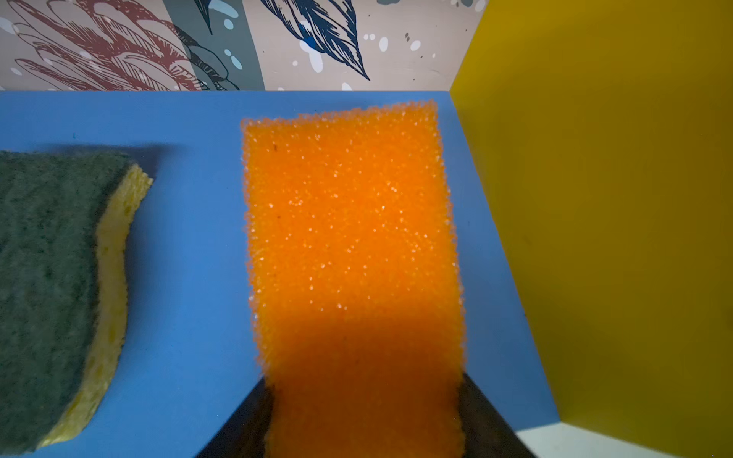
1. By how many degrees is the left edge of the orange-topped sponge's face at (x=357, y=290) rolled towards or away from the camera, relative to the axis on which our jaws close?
1 degree away from the camera
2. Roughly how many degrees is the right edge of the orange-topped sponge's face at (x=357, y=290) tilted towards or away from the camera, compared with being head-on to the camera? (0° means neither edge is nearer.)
2 degrees towards the camera
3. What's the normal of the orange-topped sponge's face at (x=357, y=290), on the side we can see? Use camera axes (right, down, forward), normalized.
x=0.00, y=-0.13, z=-0.99
